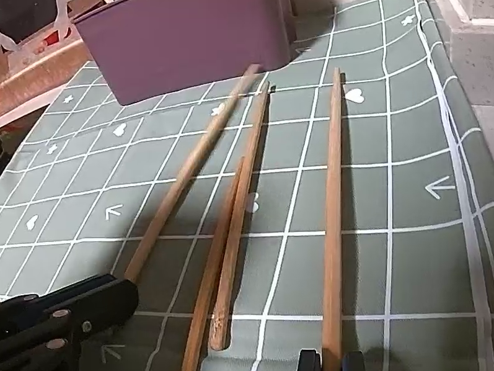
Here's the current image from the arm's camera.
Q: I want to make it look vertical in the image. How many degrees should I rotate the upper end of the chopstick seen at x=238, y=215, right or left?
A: turn it 11° left
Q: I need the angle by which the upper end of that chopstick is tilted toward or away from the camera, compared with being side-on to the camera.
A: 49° away
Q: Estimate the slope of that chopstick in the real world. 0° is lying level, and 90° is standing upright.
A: 1°
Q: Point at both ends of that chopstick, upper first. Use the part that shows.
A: x=268, y=81 and x=216, y=350
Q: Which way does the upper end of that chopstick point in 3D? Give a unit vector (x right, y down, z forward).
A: [0.13, -0.68, 0.72]
